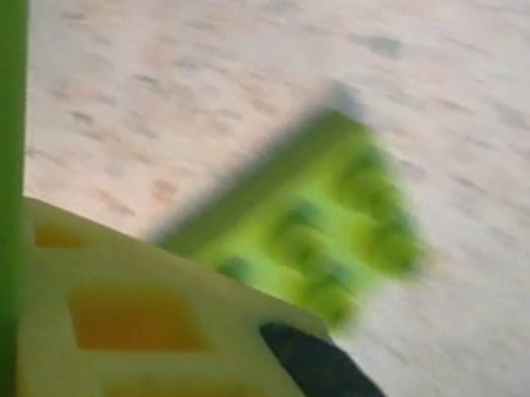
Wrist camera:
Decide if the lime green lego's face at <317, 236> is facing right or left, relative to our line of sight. right
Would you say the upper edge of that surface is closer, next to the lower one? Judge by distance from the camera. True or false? true
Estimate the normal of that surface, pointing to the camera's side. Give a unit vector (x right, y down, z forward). [0.59, 0.42, -0.69]
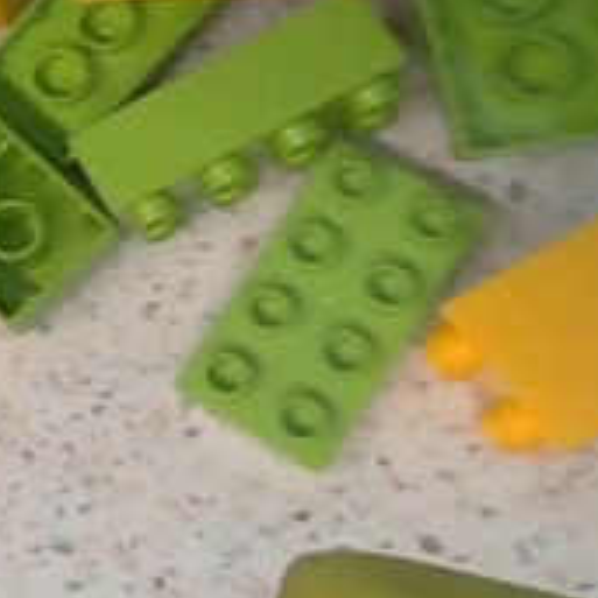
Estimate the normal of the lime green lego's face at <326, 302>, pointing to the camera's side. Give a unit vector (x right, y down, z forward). [0.02, -0.12, -0.99]
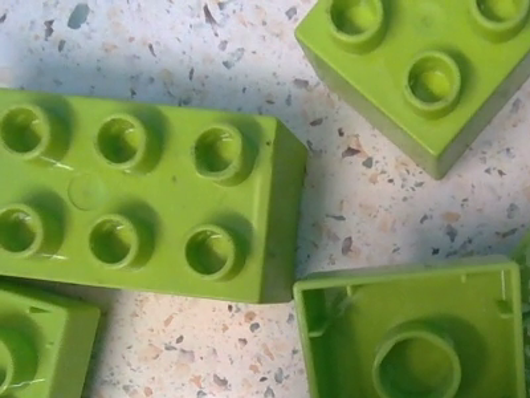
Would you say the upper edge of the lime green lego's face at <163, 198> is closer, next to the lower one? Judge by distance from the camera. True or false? false
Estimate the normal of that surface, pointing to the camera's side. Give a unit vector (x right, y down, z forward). [-0.32, -0.15, -0.93]
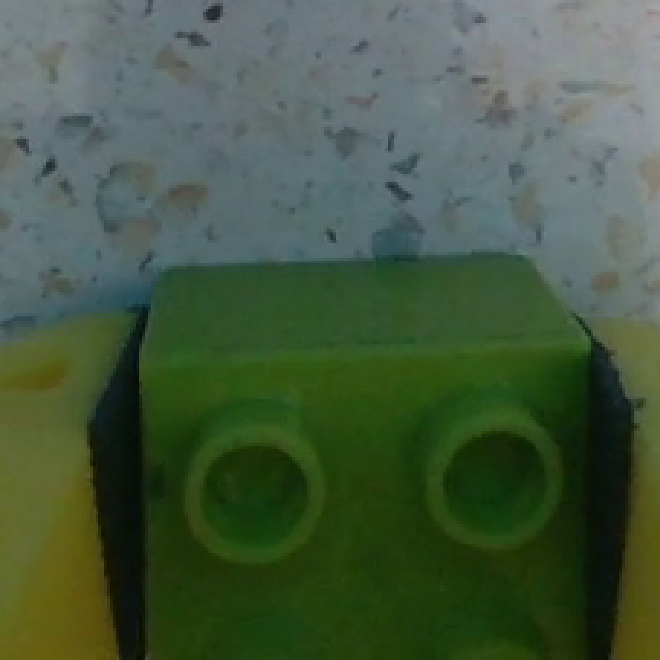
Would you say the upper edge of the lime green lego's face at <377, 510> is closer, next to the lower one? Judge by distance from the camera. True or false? true
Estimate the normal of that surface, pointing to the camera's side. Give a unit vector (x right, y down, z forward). [0.05, 0.32, -0.95]
